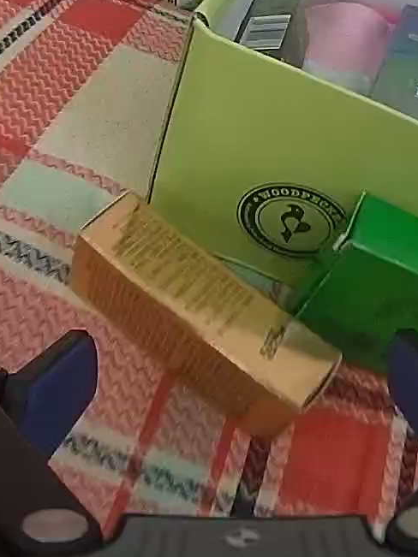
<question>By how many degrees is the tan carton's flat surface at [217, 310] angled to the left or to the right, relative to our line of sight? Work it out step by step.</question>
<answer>Normal (right, down, forward): x=0.28, y=-0.51, z=-0.81
Result: 19 deg right.</answer>
